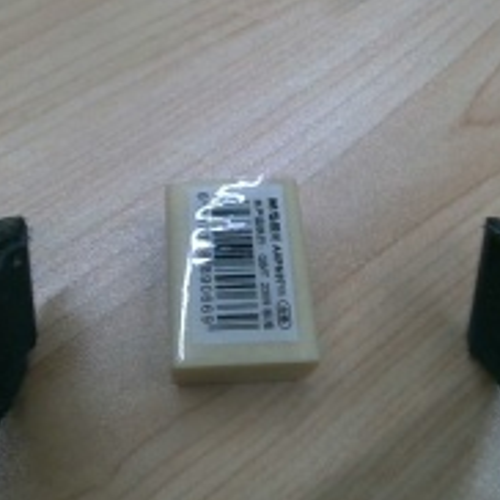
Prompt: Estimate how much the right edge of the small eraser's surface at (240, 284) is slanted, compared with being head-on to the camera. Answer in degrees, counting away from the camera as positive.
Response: 1

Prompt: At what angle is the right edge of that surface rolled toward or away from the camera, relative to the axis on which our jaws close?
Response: 3 degrees toward the camera

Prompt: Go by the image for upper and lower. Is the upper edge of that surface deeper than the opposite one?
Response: yes

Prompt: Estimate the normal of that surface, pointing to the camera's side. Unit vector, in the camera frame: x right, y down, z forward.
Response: x=0.03, y=-0.35, z=-0.93

